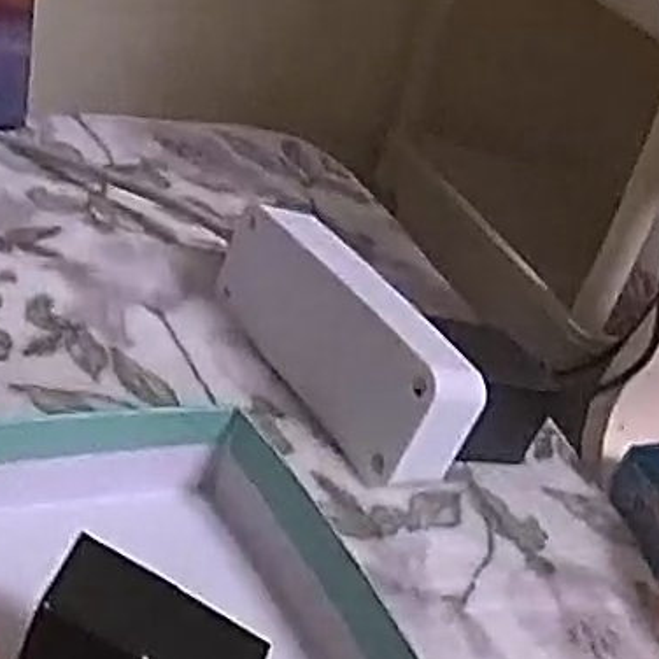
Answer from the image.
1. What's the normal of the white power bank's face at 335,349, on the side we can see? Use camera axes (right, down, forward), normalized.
x=-0.70, y=-0.07, z=-0.71
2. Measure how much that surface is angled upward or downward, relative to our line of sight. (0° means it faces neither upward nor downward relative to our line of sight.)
Up by 5 deg
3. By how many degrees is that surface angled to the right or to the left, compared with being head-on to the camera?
Left by 44 deg
